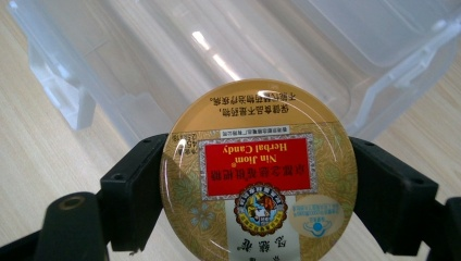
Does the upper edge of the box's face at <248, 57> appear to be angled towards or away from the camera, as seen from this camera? Away
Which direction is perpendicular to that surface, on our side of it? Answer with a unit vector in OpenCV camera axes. (0.03, -0.20, -0.98)
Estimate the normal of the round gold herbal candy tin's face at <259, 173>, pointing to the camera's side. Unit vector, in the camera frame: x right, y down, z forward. (-0.01, -0.09, -1.00)
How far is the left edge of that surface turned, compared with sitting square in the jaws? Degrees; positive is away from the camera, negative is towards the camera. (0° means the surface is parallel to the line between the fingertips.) 1
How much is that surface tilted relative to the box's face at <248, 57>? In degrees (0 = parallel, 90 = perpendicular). 7°
